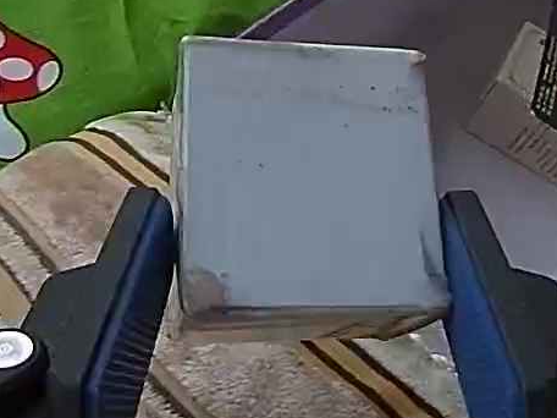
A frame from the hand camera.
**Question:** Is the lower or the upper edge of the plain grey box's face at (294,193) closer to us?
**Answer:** Lower

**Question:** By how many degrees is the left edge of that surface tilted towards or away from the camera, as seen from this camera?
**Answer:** 13° towards

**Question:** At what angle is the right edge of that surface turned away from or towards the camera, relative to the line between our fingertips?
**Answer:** 12° away

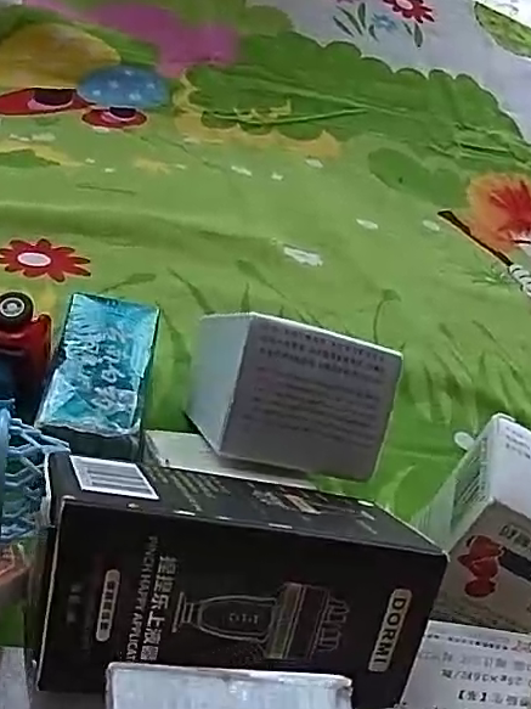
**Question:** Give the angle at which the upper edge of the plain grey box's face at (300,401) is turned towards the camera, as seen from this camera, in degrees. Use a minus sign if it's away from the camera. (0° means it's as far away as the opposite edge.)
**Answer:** 6

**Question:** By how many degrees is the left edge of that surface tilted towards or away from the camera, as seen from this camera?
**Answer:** 15° towards

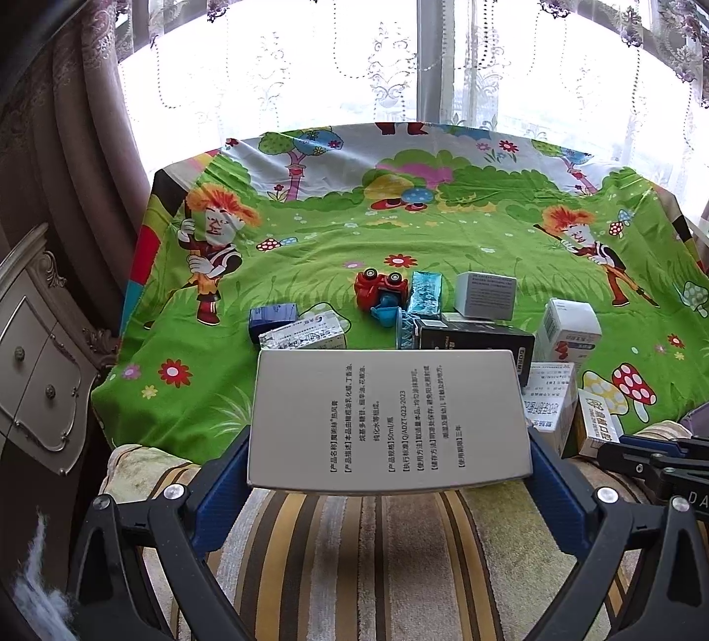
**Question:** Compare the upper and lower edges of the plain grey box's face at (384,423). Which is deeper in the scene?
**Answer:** Upper

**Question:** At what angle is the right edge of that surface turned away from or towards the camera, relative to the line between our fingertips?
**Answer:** 2° away

